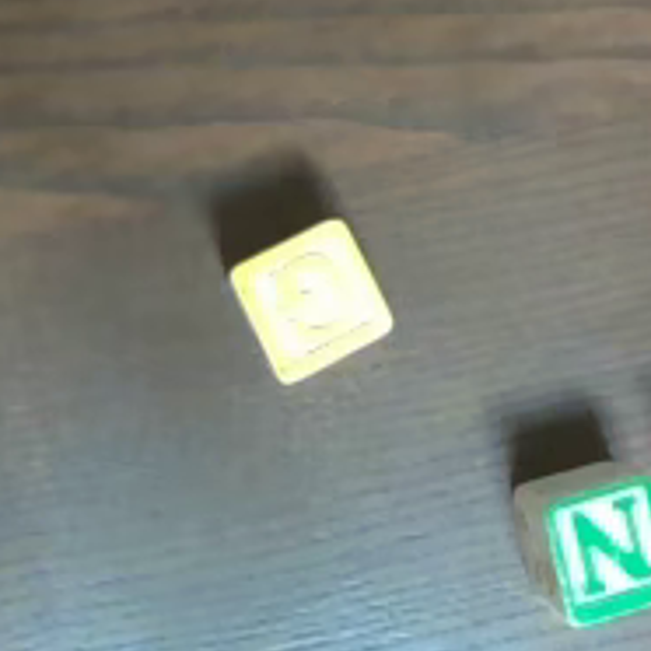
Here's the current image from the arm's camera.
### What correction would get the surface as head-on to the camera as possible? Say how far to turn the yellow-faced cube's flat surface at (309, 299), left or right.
Turn it 5° left.

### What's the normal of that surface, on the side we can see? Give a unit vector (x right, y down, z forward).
x=0.10, y=0.01, z=-0.99

